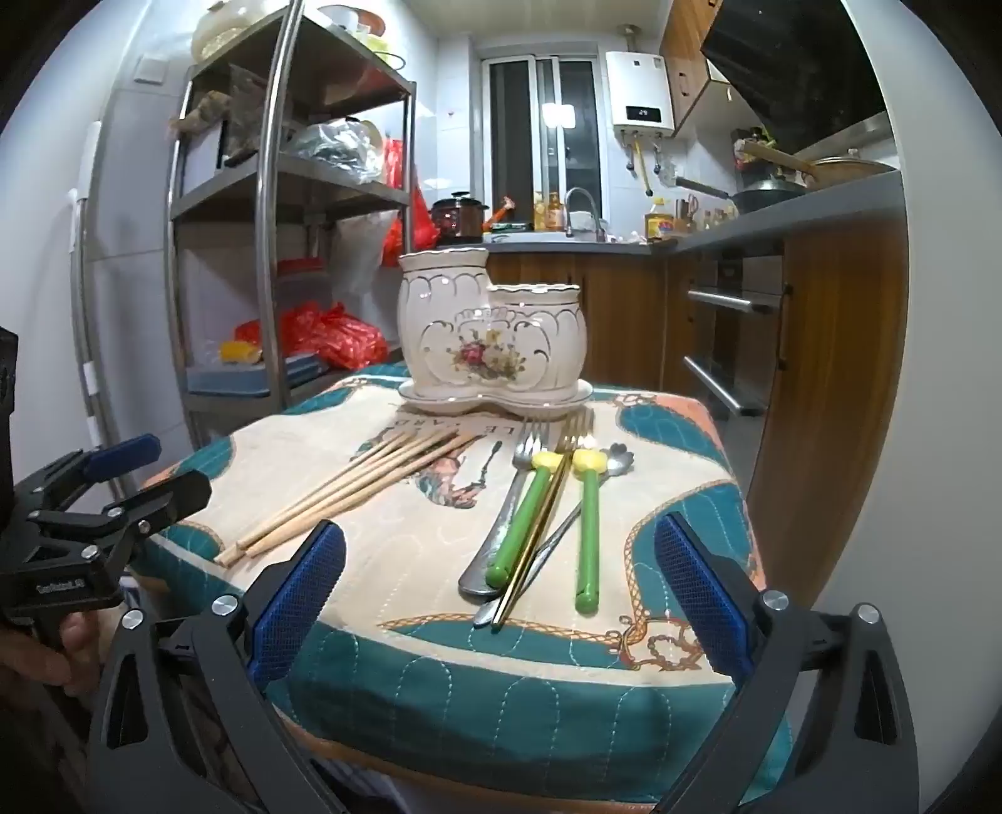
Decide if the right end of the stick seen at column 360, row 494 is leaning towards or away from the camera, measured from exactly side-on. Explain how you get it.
Ends: right column 476, row 433; left column 246, row 554
Axis, left to right (right, down, forward): [0.56, -0.27, 0.78]
Result: away from the camera
